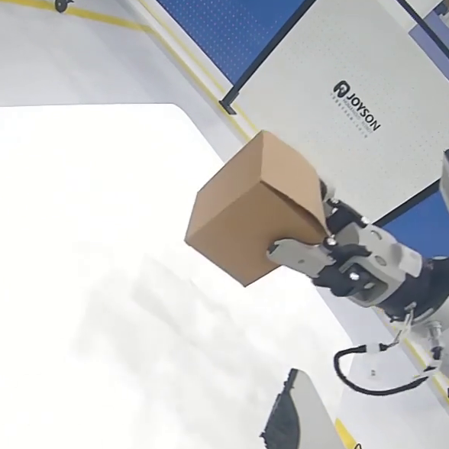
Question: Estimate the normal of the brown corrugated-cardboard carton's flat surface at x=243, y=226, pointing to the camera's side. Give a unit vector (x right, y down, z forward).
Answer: x=-0.08, y=0.58, z=-0.81

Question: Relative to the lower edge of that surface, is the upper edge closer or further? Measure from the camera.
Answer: closer

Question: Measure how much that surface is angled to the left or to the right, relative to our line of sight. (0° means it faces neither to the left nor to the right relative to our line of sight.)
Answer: left by 3°

